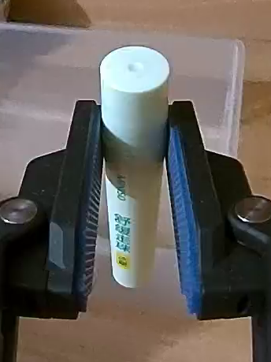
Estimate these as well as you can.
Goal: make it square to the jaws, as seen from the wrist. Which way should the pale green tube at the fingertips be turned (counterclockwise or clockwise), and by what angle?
0 degrees
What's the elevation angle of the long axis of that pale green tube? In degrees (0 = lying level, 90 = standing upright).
86 degrees
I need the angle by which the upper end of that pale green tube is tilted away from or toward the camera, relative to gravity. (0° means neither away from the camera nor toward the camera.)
Away from the camera by 1 degree
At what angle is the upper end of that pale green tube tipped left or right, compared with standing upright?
Right by 4 degrees
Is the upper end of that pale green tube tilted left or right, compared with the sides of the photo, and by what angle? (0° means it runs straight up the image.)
0 degrees
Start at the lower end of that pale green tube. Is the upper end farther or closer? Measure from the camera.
Closer
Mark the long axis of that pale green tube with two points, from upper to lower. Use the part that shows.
x=134, y=45 and x=132, y=289
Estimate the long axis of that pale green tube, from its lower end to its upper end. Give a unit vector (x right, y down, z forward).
x=0.01, y=-0.65, z=-0.76
